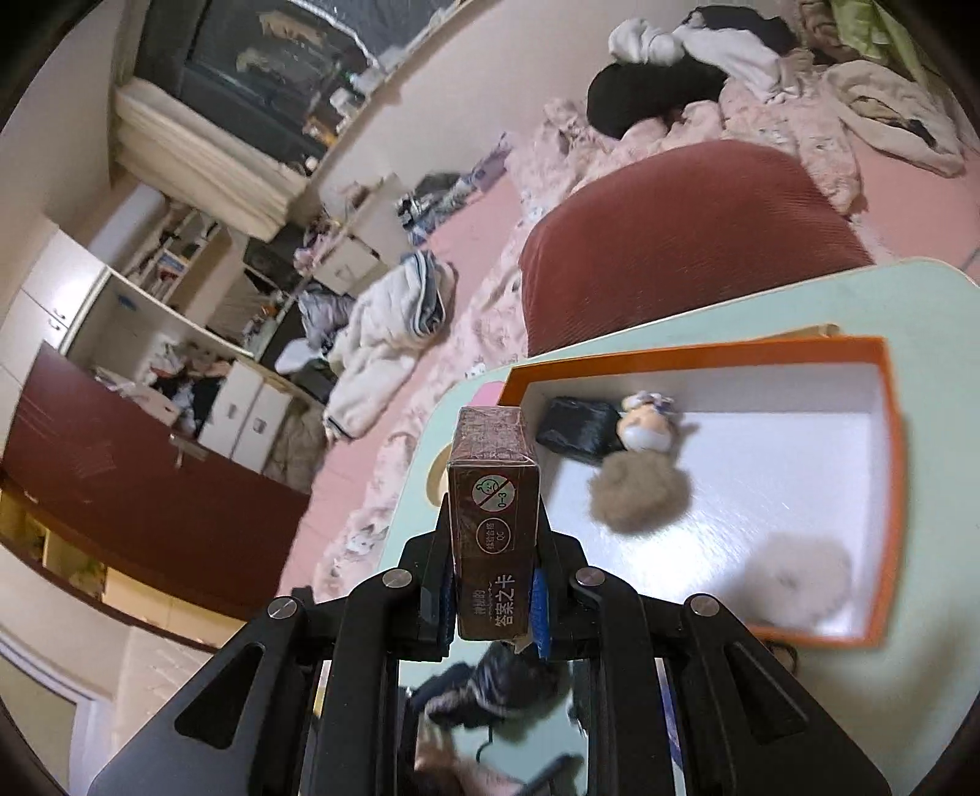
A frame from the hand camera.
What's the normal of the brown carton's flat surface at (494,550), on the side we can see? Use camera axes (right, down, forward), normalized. x=0.04, y=0.22, z=-0.97
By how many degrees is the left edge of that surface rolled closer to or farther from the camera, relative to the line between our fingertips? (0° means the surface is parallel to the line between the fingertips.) 2° closer.
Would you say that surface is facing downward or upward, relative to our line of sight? Down.
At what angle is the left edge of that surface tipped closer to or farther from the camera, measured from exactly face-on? 3° closer.
